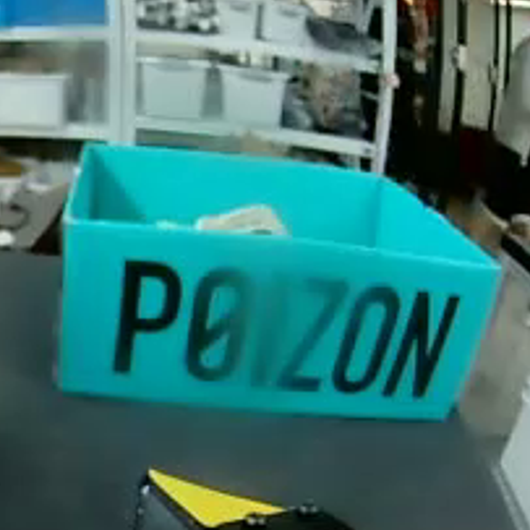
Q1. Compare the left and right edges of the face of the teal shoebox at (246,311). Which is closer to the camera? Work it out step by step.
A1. Normal (right, down, forward): [0.20, 0.39, -0.90]
Result: left

